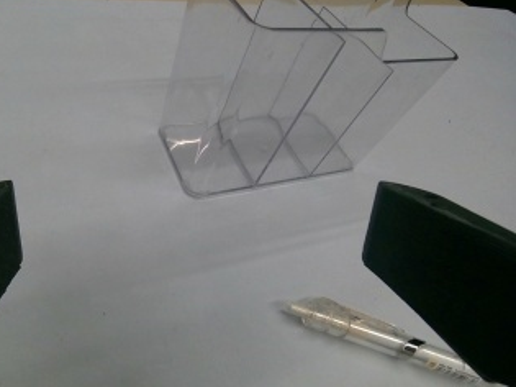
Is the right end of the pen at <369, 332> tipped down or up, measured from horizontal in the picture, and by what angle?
21° down
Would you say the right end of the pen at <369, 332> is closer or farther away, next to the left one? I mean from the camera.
farther away
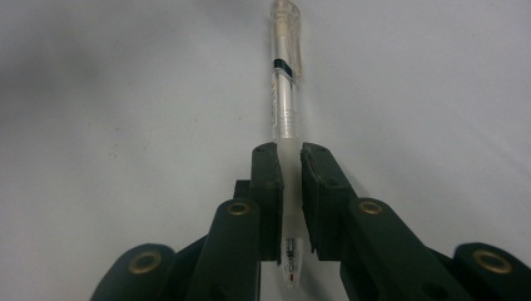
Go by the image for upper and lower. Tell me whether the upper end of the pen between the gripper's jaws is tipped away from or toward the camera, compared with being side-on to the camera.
away from the camera
